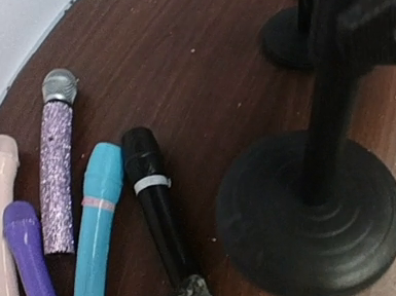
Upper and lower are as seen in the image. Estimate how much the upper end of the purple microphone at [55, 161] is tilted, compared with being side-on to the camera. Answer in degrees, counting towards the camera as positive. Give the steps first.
Ends: upper [60, 68]; lower [61, 253]
Axis, lower to upper (right, down, forward): [-0.17, -0.90, 0.41]
Result: -25

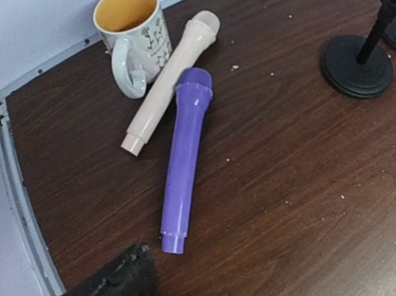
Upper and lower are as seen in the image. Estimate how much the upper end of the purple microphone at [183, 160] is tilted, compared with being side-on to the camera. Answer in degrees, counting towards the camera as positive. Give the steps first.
Ends: upper [198, 68]; lower [172, 253]
Axis, lower to upper (right, down, forward): [0.13, -0.95, 0.27]
Result: -14

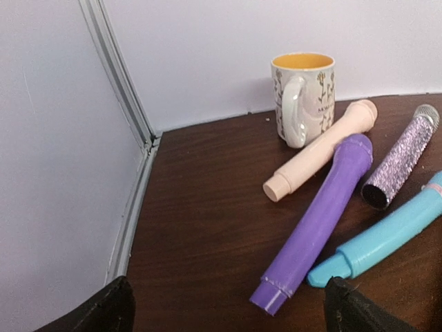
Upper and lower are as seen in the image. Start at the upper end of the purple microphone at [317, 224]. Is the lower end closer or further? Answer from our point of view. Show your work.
Ends: lower [259, 307]; upper [363, 134]
Axis, upper to lower (right, down, forward): [-0.64, 0.63, -0.43]
Result: Closer

